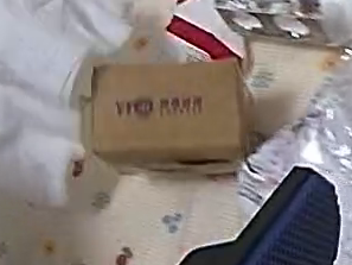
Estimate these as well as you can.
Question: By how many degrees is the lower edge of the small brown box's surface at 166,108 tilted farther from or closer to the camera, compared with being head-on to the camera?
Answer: closer to the camera by 18°

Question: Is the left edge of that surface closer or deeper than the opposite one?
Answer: deeper

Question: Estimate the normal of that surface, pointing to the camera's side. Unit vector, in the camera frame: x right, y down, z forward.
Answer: x=-0.27, y=-0.26, z=-0.93

